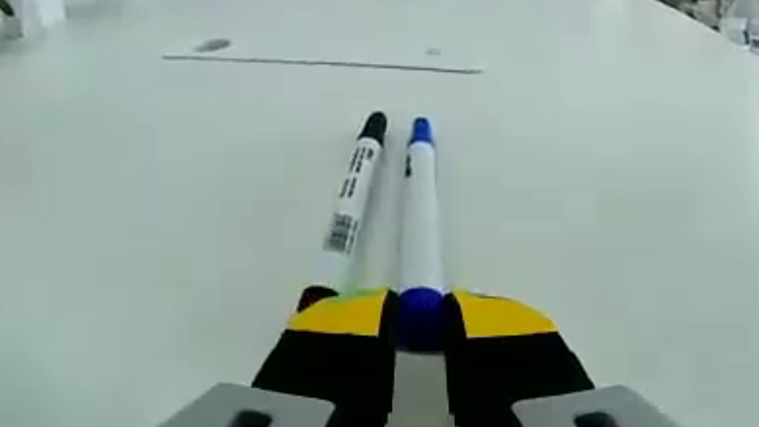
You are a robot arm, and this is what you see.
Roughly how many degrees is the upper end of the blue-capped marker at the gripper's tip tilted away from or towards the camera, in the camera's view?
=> 53 degrees away
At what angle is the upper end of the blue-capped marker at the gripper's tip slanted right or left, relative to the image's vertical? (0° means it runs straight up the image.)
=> 0 degrees
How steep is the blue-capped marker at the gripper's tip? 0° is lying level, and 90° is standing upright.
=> 1 degree
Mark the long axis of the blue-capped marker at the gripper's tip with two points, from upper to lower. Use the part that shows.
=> (x=419, y=117) and (x=421, y=351)
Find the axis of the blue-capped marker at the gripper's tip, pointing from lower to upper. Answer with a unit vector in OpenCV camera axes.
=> [0.08, -0.63, 0.77]
